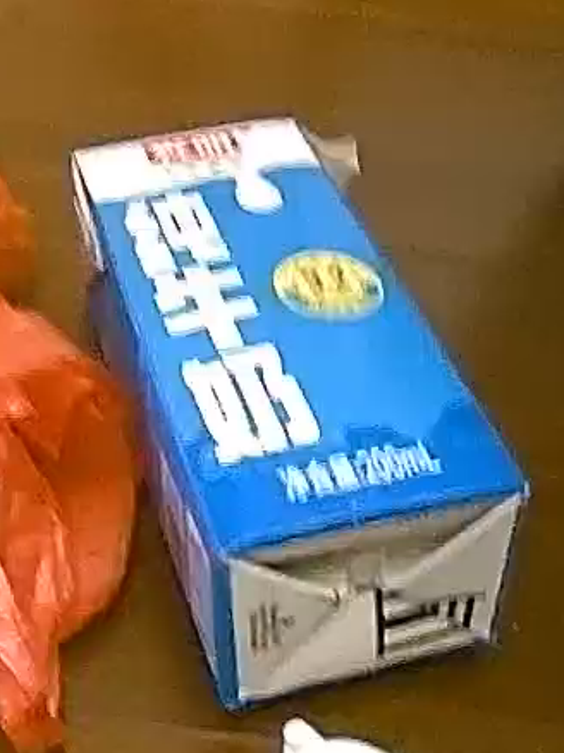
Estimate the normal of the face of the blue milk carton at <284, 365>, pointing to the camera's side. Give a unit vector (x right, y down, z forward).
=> (-0.01, -0.76, -0.64)
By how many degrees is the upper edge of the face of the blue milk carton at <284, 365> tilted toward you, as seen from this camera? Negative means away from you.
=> -50
